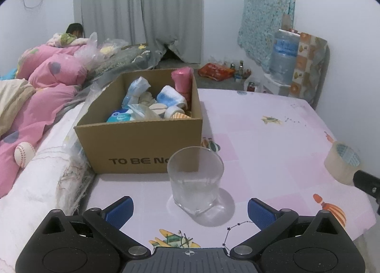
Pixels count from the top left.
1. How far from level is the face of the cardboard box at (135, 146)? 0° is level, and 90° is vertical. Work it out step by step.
Normal (right, down, forward): (0.04, 0.58, -0.81)
Up: (-0.01, -0.81, -0.59)
Result: 90 degrees
